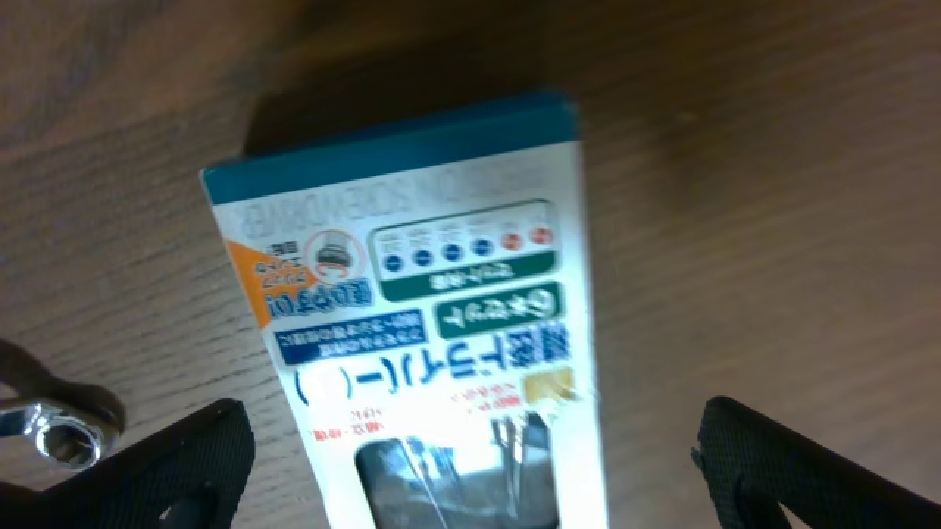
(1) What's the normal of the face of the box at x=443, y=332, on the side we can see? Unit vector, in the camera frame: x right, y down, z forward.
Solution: (0.06, 0.35, -0.93)
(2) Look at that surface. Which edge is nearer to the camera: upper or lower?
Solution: upper
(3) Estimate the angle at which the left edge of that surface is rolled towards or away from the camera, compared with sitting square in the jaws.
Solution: 4° towards
